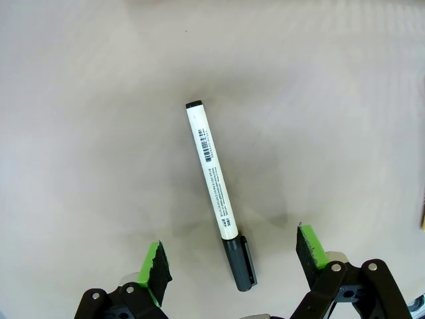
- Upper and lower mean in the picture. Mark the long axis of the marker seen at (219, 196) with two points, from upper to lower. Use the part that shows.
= (190, 102) and (249, 290)
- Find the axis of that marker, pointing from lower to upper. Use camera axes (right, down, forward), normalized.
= x=-0.30, y=-0.94, z=-0.18
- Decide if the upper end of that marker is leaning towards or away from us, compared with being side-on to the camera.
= towards us
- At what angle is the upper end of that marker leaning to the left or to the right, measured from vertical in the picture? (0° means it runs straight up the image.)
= 18° to the left
